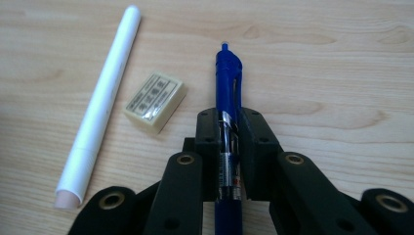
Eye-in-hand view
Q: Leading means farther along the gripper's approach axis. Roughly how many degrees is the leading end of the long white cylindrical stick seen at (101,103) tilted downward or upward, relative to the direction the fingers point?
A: 43 degrees upward
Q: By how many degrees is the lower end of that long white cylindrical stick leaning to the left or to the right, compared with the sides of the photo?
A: 19 degrees to the left
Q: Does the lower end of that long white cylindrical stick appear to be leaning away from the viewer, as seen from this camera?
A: no
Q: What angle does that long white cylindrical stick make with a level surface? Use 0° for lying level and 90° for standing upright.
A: 0 degrees
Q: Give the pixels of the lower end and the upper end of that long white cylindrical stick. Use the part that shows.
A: (64,208) and (135,6)
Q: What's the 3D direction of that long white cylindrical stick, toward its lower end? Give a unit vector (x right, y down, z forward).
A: (-0.05, 0.87, -0.49)
